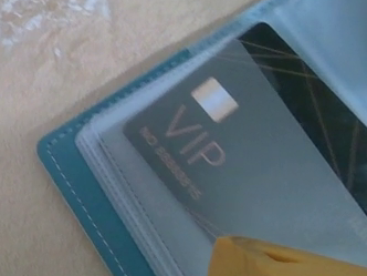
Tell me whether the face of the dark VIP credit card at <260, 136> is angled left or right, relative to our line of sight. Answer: Right.
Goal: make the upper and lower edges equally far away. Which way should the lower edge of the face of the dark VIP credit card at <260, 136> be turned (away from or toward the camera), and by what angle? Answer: Turn it away from the camera by 7 deg.
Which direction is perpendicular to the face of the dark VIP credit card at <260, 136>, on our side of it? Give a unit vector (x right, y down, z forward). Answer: x=0.29, y=-0.10, z=-0.95
